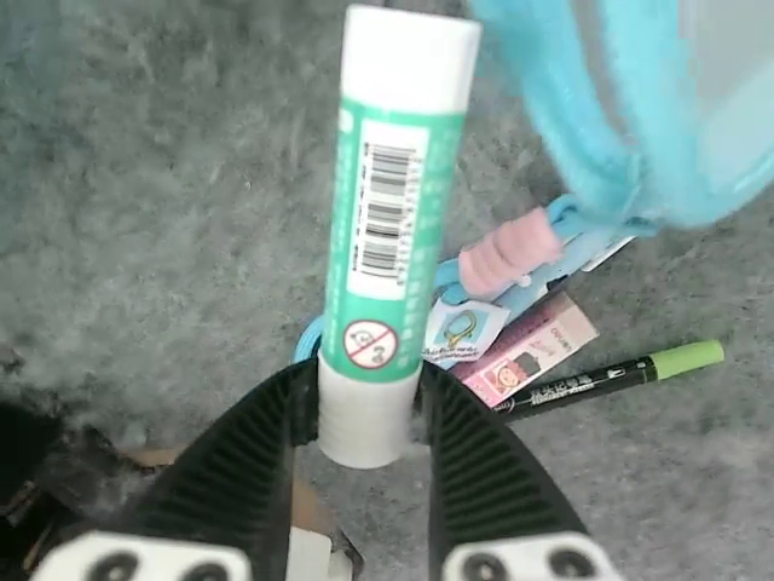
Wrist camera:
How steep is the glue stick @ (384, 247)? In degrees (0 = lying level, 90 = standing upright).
7 deg

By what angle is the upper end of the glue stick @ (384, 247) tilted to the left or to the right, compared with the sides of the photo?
to the right by 7 deg

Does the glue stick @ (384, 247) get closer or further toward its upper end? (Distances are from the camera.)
closer

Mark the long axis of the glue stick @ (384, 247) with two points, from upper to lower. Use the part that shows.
(414, 12) and (355, 468)

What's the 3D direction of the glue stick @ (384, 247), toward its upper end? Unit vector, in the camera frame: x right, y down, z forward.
x=0.12, y=-0.85, z=-0.51

